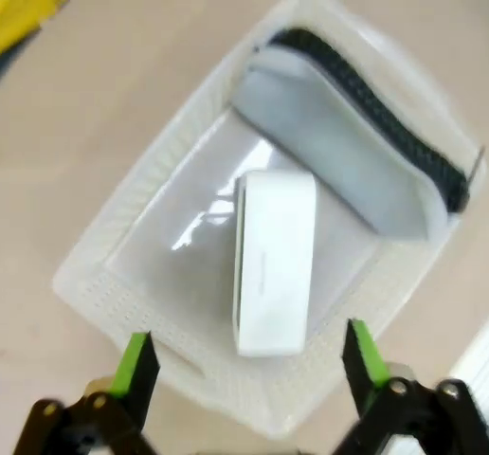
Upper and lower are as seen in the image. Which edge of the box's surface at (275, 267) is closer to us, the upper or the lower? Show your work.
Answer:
Normal (right, down, forward): (0.10, 0.11, -0.99)
Result: The upper edge
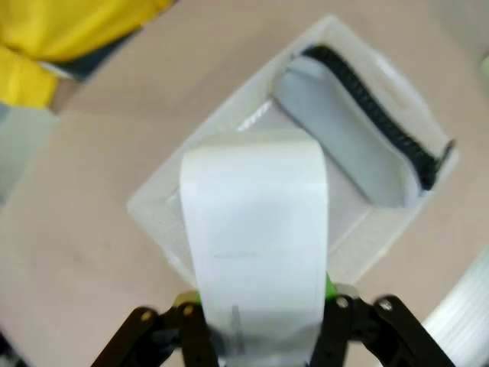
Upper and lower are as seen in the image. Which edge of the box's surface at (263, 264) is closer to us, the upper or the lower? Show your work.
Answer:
Normal (right, down, forward): (-0.01, 0.26, -0.97)
Result: The upper edge
